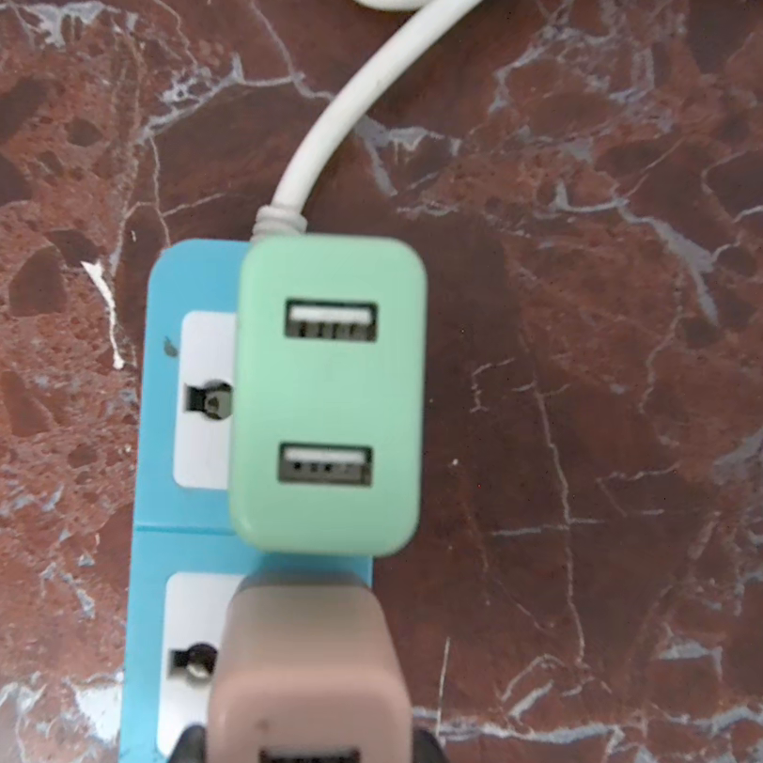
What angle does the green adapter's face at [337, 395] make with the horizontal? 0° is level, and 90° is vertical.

3°

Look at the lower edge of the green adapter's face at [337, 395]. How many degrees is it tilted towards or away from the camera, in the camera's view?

1° towards

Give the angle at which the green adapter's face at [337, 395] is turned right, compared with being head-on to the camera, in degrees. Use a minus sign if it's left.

6

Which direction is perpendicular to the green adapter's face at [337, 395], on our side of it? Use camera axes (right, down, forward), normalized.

(0.18, -0.04, -0.98)

